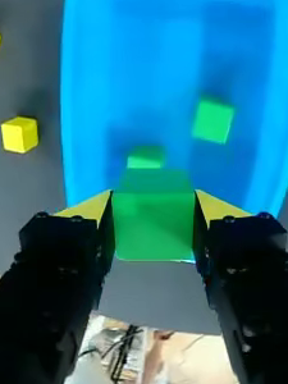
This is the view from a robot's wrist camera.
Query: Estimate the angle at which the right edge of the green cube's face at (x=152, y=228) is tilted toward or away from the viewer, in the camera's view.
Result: 4° toward
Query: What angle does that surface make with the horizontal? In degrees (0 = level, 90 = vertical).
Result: 12°
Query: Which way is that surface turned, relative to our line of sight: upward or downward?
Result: down
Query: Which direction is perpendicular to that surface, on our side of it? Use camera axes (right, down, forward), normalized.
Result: [-0.10, 0.38, -0.92]
